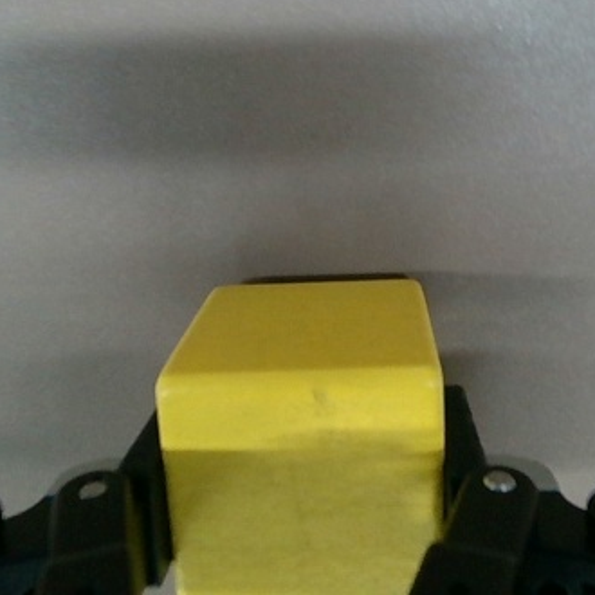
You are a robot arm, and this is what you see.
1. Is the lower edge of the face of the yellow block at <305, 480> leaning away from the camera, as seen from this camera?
yes
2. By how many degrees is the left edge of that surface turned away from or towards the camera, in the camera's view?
away from the camera by 6 degrees
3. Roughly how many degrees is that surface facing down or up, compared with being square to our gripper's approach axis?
down by 1 degree
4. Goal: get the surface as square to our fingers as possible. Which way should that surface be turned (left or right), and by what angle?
turn it right by 2 degrees
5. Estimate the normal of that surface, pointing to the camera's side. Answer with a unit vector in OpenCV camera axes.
x=-0.11, y=0.31, z=-0.94
